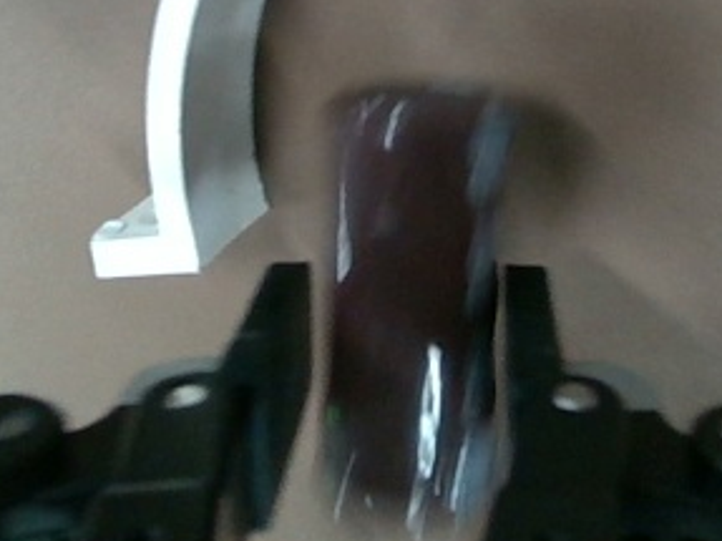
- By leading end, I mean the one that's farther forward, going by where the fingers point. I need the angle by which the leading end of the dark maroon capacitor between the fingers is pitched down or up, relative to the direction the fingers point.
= Up by 75°
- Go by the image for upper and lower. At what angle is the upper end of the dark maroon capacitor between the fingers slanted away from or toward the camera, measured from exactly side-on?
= Toward by 8°
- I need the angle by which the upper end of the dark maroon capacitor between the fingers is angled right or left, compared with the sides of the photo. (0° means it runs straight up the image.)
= Right by 2°
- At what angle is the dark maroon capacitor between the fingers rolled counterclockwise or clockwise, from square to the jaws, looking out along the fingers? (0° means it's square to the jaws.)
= Clockwise by 3°
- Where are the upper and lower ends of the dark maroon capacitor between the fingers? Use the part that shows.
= <420, 85> and <404, 529>
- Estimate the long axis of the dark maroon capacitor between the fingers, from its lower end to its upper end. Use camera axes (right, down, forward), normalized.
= (0.03, -0.99, -0.12)
